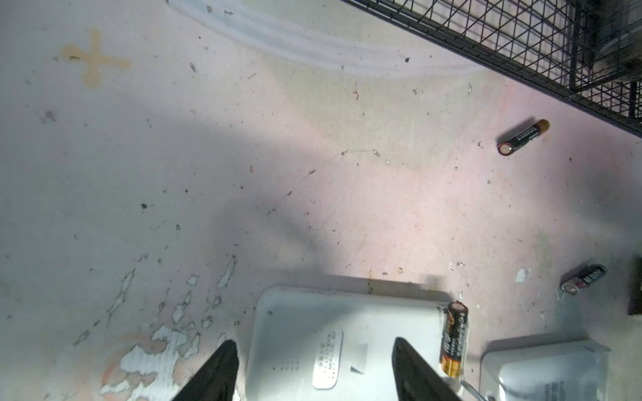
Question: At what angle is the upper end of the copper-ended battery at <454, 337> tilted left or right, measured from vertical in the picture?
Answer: 6 degrees right

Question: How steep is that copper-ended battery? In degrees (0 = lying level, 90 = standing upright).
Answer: 1 degree

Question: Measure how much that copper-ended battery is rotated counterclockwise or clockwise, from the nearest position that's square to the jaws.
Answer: 9 degrees clockwise

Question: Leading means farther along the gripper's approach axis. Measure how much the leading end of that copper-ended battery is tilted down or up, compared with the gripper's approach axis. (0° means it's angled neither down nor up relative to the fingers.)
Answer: 62 degrees up

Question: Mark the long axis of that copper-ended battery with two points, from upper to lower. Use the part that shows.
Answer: <458, 301> and <449, 376>

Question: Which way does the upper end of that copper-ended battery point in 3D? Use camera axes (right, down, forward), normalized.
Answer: x=0.13, y=-0.98, z=0.11

